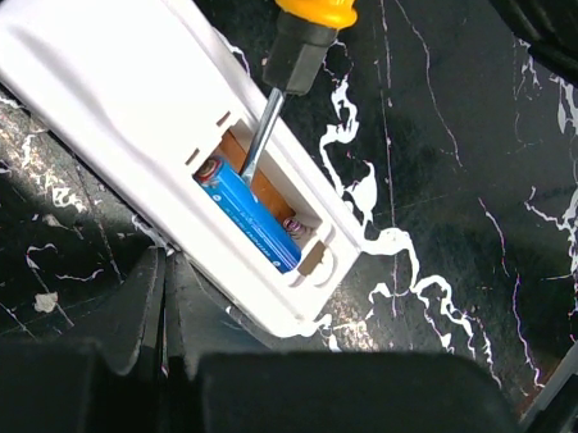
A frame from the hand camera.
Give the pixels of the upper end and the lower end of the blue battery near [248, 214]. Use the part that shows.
[203, 163] and [295, 266]

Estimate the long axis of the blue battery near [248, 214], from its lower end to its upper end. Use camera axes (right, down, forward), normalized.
(-0.52, -0.63, -0.58)

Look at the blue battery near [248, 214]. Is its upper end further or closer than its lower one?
closer

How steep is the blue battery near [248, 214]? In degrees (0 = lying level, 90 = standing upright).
2°

